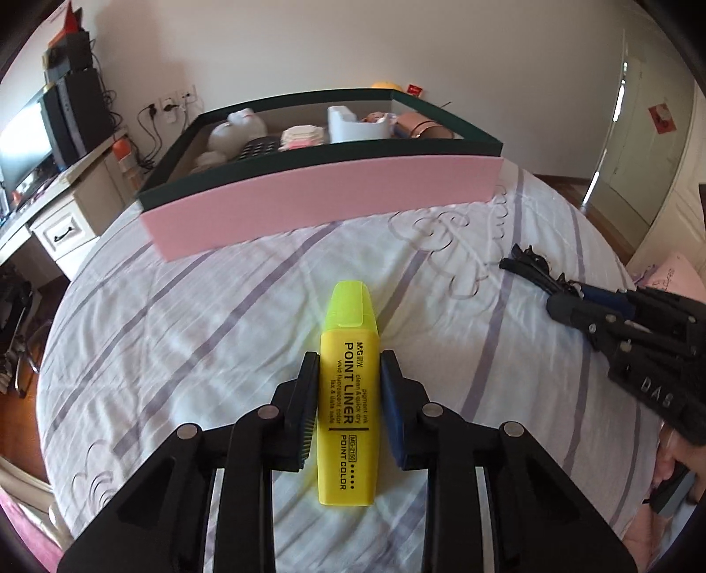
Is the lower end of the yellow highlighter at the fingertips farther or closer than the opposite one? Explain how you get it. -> Ends: lower (x=348, y=507); upper (x=349, y=280)
Axis, upper to lower (right, down, forward): x=0.00, y=0.86, z=-0.51
Result: Closer.
